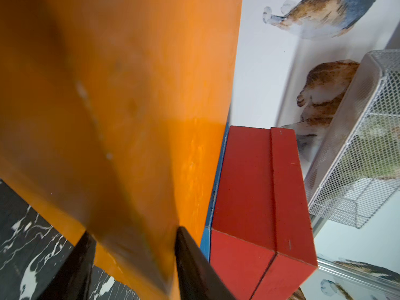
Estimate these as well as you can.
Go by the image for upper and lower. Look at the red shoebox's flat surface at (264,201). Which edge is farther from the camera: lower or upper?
upper
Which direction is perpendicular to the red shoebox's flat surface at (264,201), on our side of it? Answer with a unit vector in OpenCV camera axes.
[-0.05, -0.73, -0.68]
